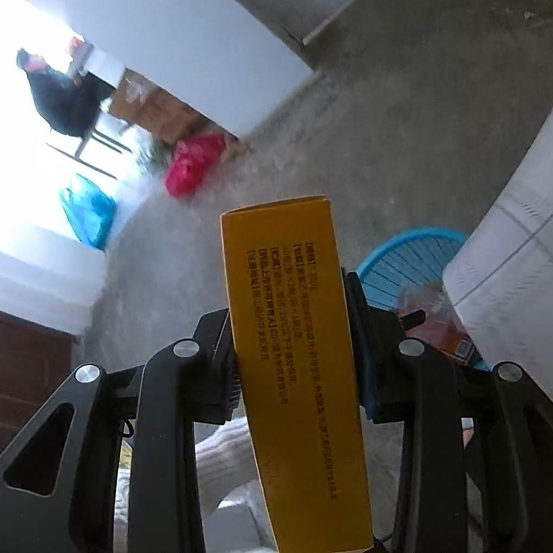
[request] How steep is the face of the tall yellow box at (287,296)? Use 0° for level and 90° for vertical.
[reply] 38°
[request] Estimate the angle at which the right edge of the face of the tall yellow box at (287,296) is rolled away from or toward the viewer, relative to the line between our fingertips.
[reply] toward by 2°
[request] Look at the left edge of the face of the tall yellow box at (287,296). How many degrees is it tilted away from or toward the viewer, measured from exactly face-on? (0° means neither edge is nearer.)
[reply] away by 4°
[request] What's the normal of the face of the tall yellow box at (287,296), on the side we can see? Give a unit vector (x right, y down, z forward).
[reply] x=-0.10, y=-0.03, z=-0.99
